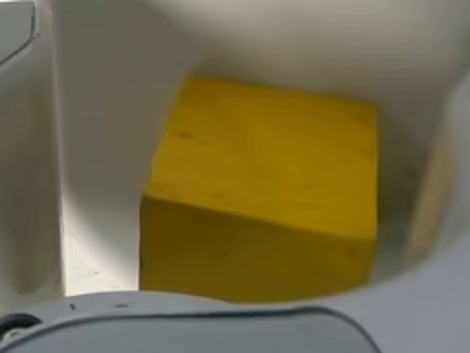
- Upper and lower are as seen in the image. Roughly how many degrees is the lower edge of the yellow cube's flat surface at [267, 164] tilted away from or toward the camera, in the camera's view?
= 49 degrees toward the camera
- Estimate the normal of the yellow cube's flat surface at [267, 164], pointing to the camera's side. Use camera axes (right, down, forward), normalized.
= (0.14, -0.73, -0.67)
